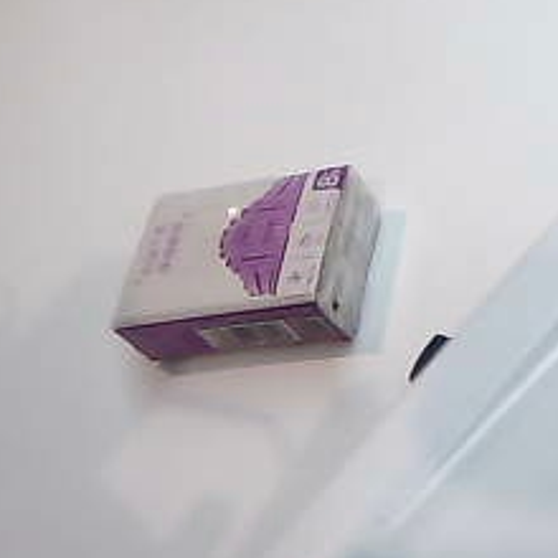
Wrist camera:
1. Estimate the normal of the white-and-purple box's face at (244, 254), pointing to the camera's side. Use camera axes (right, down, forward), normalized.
(-0.48, -0.56, -0.68)
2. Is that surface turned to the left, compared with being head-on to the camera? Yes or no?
yes
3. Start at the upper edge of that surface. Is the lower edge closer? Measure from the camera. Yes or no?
yes
